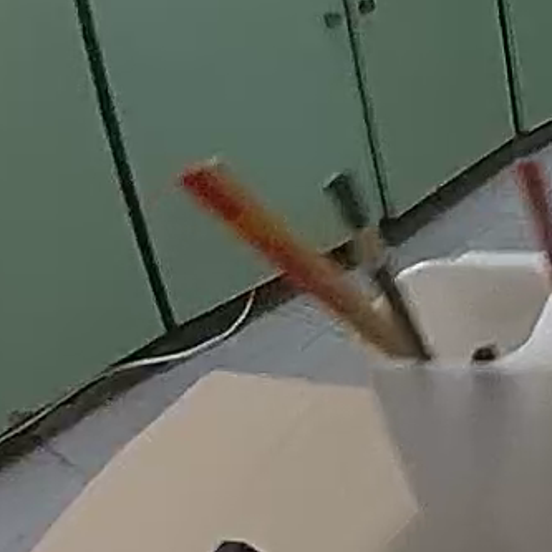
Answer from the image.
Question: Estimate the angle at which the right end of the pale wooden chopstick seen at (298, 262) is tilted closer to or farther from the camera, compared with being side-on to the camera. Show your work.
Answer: Ends: right (408, 359); left (191, 162)
Axis, left to right (right, down, forward): [0.69, 0.59, 0.42]
Result: farther by 26°

